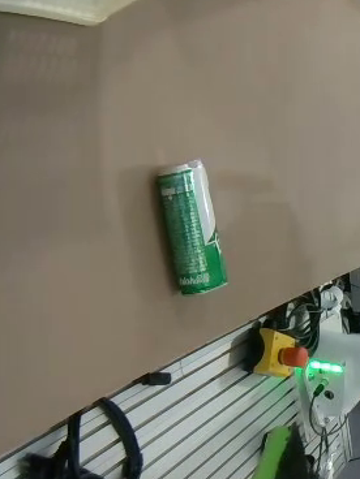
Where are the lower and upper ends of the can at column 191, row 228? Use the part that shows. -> column 205, row 292 and column 179, row 163
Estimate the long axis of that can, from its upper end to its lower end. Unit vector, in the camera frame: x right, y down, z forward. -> [0.22, 0.97, 0.13]
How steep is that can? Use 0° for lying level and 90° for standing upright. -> 2°
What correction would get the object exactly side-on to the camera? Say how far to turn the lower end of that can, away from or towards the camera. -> Turn it towards the camera by 7°
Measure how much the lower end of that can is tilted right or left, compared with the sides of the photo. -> Right by 11°
